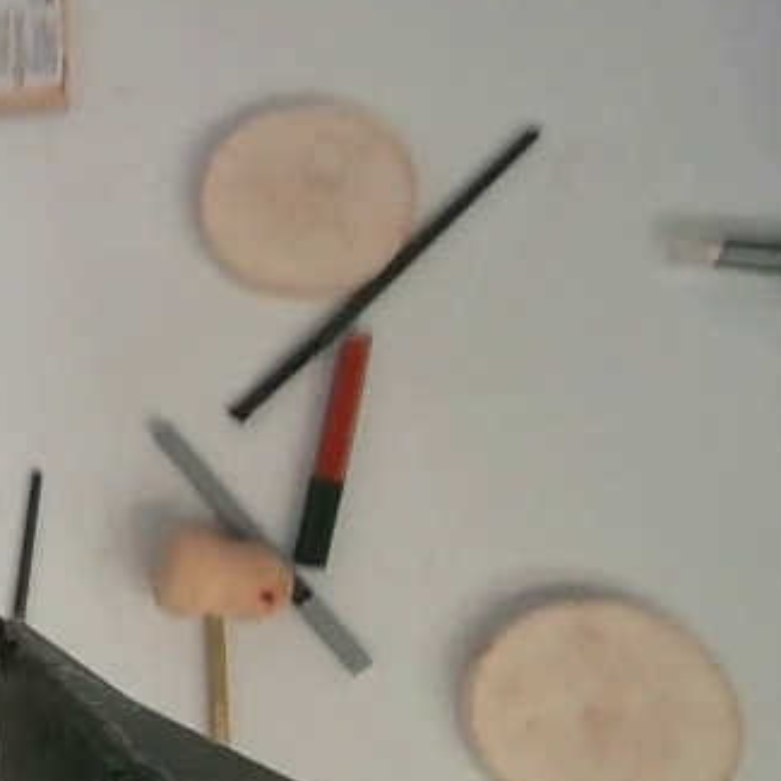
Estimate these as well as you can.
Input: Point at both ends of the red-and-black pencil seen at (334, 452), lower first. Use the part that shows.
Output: (309, 567) and (359, 334)
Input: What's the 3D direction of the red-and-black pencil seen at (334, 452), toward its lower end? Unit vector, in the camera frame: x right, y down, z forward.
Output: x=-0.15, y=0.94, z=-0.31
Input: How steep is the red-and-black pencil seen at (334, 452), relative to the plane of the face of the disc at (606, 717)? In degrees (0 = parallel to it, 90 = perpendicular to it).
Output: 1 deg.
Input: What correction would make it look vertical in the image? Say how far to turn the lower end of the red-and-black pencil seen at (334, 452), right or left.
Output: Turn it 12 deg right.
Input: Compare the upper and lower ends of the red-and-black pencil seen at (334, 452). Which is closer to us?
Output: The lower end.
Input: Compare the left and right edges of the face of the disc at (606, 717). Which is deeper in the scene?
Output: The right edge.
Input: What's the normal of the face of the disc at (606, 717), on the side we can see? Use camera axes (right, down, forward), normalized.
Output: x=0.27, y=-0.25, z=-0.93
